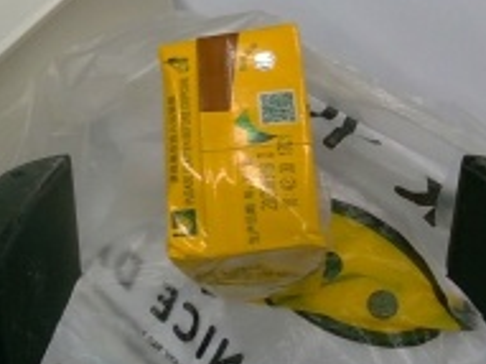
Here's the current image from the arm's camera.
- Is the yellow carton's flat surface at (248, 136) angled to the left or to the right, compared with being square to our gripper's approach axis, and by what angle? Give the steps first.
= Normal (right, down, forward): [-0.08, -0.31, -0.95]
Fingers: [-0.02, -0.32, 0.95]
Result: Left by 8 degrees
